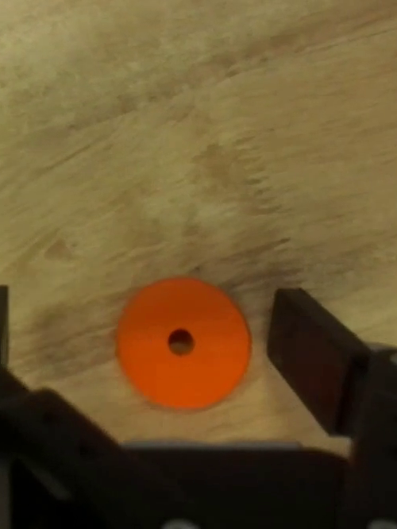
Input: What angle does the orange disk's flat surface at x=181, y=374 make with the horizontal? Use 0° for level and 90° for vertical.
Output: 2 degrees.
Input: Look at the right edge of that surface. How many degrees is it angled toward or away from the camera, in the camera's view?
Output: 5 degrees away.
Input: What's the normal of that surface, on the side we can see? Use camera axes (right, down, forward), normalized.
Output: [0.12, -0.04, -0.99]
